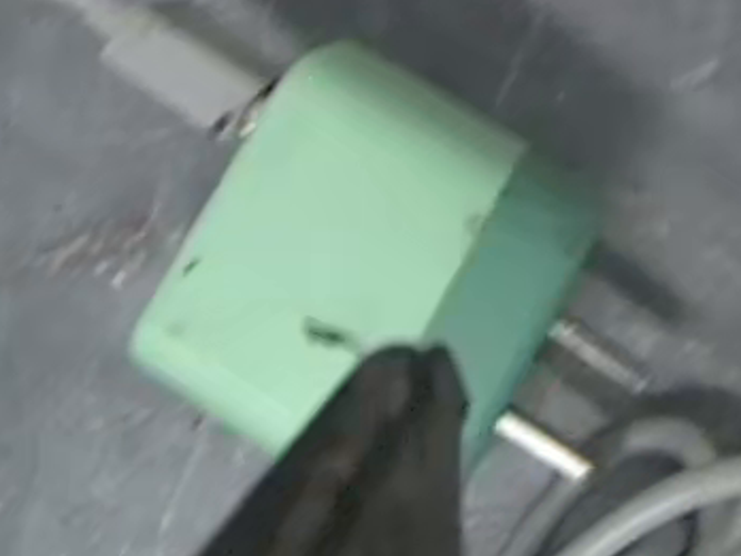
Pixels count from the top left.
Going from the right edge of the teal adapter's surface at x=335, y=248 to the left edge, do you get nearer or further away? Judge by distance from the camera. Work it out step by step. Normal (right, down, forward): [-0.25, 0.09, -0.96]
Result: further away
